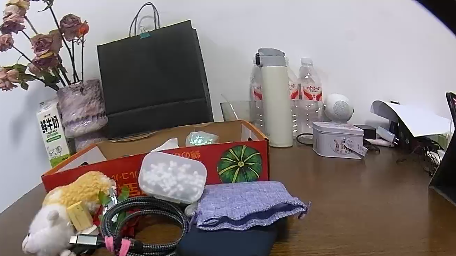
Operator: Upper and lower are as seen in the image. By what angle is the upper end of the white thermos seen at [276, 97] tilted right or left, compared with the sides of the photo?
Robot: 6 deg left.
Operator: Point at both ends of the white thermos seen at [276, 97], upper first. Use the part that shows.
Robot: [269, 47] and [280, 147]
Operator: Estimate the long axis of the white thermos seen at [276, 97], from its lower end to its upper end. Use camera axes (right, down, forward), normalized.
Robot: (-0.10, -0.98, -0.16)
